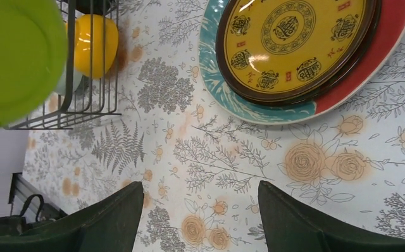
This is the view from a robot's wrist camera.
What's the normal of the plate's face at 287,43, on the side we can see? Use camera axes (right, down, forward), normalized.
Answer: x=-0.62, y=-0.19, z=-0.76
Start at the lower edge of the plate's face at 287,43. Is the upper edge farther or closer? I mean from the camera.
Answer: farther
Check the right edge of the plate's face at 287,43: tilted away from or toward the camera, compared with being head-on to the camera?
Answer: toward
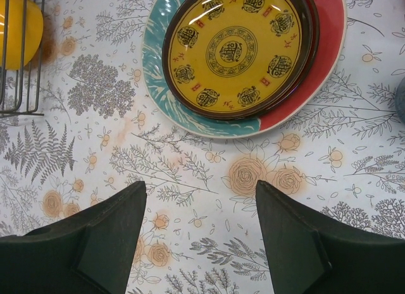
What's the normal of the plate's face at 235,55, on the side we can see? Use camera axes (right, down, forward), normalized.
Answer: x=-0.37, y=-0.11, z=-0.92
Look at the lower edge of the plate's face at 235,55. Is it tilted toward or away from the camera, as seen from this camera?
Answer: toward
